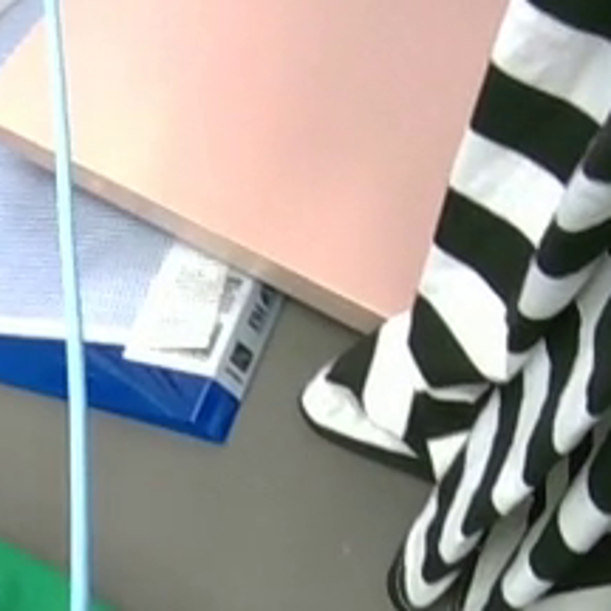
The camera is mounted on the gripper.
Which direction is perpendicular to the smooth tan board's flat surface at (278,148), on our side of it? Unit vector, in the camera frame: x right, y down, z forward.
[0.15, -0.64, -0.76]
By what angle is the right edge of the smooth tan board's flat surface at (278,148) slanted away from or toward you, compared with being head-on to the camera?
10° away from me
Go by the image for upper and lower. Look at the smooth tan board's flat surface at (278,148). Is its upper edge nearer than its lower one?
no
